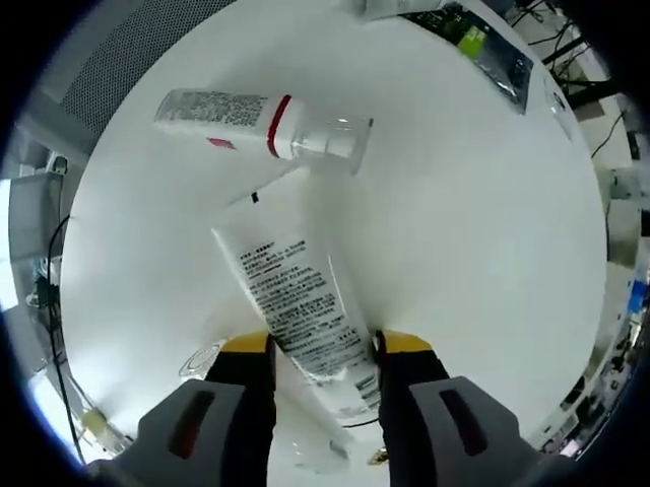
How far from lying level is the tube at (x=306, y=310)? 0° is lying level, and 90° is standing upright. 4°
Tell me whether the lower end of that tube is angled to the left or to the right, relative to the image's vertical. to the right
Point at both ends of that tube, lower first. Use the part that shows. (x=373, y=426) and (x=250, y=186)
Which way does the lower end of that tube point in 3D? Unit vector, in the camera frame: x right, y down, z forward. (0.41, 0.91, 0.05)
